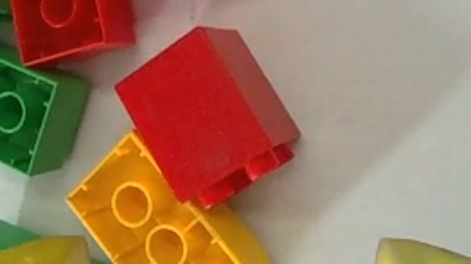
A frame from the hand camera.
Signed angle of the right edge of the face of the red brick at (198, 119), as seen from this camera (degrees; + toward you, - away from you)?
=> 21
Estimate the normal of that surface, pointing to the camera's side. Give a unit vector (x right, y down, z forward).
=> (-0.30, 0.09, -0.95)
